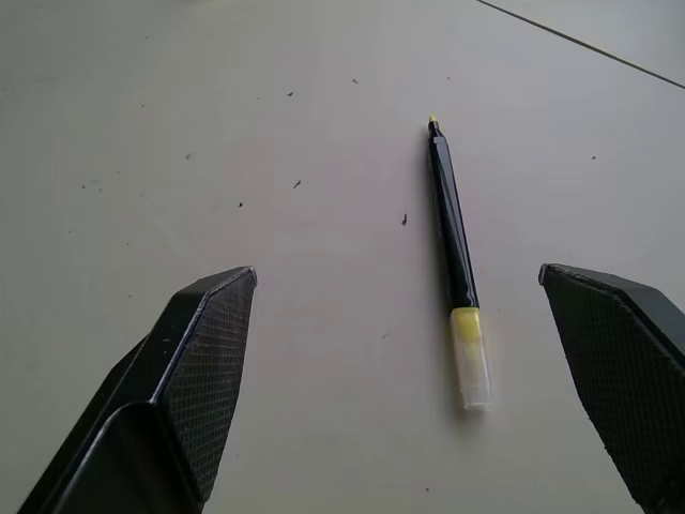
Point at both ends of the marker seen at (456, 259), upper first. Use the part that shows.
(435, 115) and (478, 408)
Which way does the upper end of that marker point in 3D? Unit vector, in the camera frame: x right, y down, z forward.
[0.00, -0.88, 0.48]
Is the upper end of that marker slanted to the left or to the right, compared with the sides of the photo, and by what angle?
8° to the left
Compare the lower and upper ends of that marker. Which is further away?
The upper end
